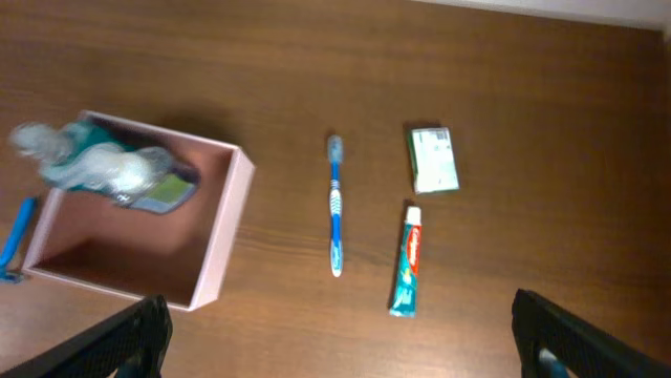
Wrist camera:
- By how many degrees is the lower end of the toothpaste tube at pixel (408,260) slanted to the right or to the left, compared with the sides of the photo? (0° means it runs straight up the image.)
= 6 degrees to the left
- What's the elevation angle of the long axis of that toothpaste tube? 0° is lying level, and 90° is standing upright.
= 5 degrees
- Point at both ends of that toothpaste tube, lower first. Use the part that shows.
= (402,317) and (414,206)
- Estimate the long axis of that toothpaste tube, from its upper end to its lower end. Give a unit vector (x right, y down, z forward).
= x=-0.13, y=0.99, z=-0.10
